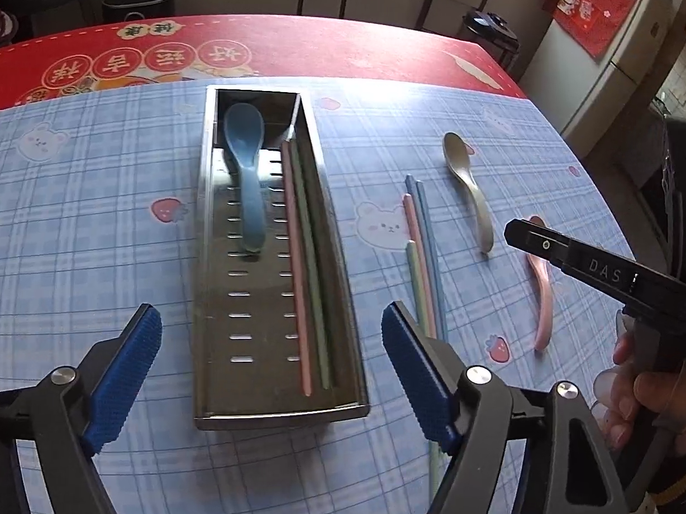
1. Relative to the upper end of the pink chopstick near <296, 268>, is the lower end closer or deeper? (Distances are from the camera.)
closer
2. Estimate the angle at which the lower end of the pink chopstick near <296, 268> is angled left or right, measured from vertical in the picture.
5 deg right
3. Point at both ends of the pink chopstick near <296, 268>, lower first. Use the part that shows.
<307, 396> and <284, 140>
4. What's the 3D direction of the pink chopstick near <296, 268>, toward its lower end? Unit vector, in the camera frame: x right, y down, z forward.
[0.15, 0.89, -0.42]
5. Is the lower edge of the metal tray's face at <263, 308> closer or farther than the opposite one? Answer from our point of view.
closer
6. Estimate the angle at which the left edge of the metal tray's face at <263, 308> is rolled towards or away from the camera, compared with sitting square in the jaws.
5 deg towards the camera
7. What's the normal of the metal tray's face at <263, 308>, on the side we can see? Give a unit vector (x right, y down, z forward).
[0.28, -0.47, -0.84]
